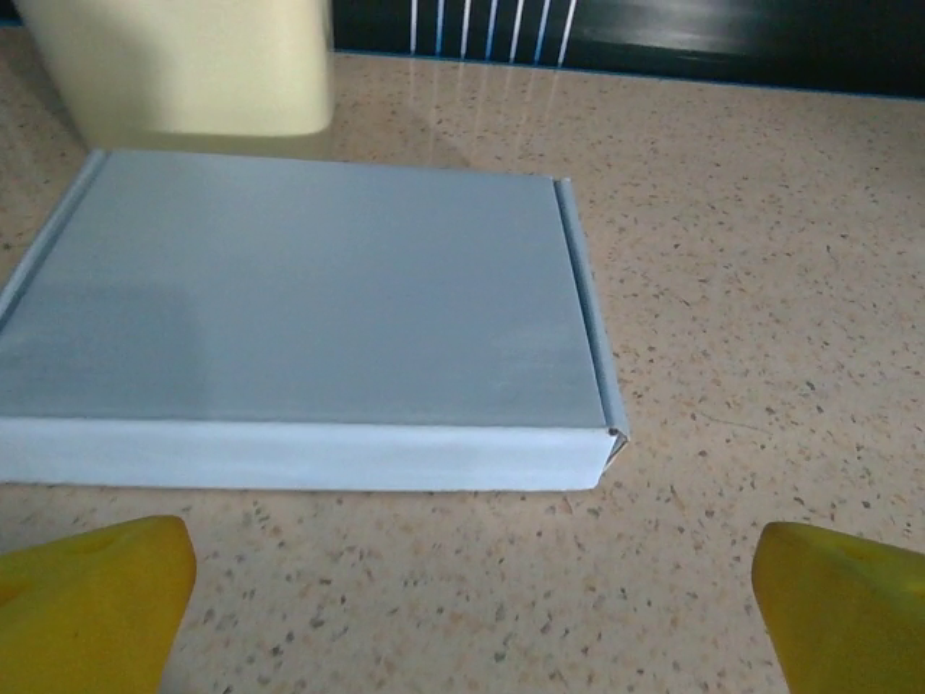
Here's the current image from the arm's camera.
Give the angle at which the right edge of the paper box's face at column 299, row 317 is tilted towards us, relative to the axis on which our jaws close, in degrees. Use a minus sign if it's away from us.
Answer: -6
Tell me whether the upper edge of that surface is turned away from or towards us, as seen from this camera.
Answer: Away
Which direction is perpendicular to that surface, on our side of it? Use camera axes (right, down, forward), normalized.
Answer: x=0.09, y=-0.60, z=-0.79
